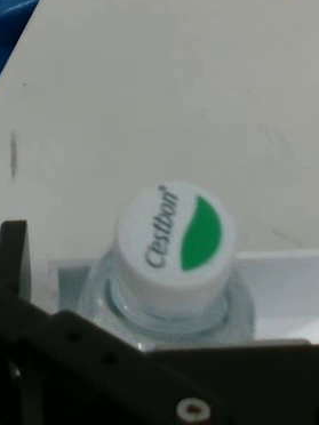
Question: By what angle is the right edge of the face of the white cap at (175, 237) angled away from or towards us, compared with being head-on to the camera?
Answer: 5° away

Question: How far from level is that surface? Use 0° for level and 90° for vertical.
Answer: 1°

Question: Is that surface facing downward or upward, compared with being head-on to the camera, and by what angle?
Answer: 26° up

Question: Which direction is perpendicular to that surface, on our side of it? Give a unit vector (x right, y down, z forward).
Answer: x=0.06, y=-0.46, z=-0.89

